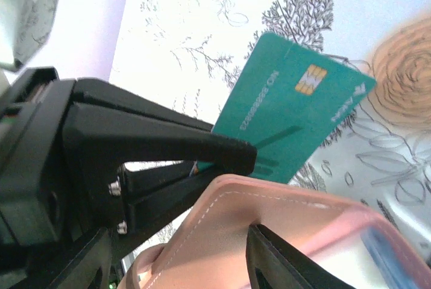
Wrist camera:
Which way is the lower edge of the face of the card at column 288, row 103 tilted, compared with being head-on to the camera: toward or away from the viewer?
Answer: away from the viewer
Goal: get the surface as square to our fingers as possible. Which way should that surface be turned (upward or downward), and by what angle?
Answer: turn it upward by 10°
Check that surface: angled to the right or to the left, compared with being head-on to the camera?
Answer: to the right
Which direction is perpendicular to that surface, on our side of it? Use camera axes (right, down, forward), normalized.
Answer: (0.17, 0.57, -0.80)
